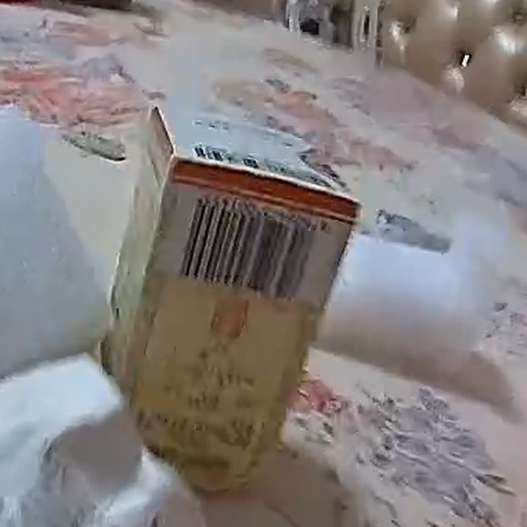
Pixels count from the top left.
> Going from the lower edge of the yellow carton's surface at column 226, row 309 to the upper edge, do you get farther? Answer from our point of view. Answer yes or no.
No
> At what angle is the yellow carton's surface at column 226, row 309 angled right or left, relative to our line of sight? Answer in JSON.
{"direction": "right", "degrees": 12}
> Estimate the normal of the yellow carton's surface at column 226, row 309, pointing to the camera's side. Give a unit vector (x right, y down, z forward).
[0.23, 0.41, -0.88]
